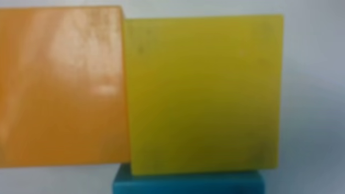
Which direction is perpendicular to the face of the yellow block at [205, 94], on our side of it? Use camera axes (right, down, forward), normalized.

[0.09, 0.14, -0.99]

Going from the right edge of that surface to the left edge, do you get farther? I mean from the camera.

no

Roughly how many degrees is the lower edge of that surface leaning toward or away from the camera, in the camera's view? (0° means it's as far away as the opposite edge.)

8 degrees away

